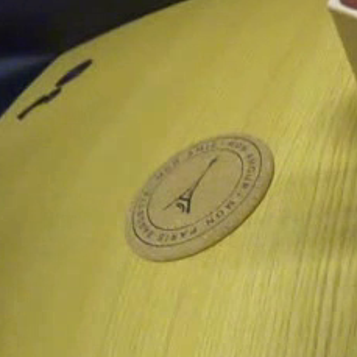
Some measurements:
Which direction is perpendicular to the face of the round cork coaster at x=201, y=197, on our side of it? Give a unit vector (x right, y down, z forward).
x=-0.56, y=-0.64, z=-0.54
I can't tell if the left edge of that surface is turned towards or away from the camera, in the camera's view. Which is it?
Away
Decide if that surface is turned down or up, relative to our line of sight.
Up
